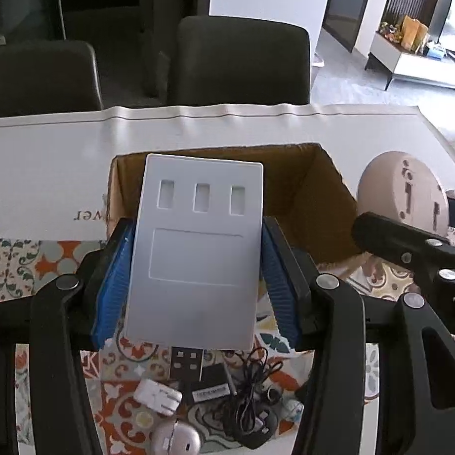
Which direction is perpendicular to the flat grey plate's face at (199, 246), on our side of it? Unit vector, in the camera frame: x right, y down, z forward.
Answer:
x=0.14, y=-0.15, z=-0.98
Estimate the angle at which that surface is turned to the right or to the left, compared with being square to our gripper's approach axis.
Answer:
Right by 2 degrees
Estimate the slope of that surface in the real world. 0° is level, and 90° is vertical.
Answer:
22 degrees
